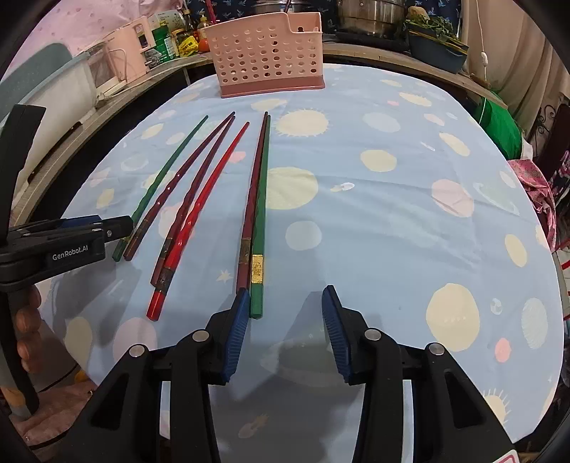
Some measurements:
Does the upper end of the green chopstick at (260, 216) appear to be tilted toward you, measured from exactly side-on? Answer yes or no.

no

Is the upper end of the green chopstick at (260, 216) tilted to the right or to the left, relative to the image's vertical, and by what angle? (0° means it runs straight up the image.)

right by 4°

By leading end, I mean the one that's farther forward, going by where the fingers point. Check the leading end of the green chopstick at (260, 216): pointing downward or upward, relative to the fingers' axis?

up

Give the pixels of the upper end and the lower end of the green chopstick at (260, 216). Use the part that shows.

(269, 115) and (255, 318)

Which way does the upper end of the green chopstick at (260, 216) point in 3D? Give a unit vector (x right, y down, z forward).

x=-0.02, y=-0.81, z=0.58

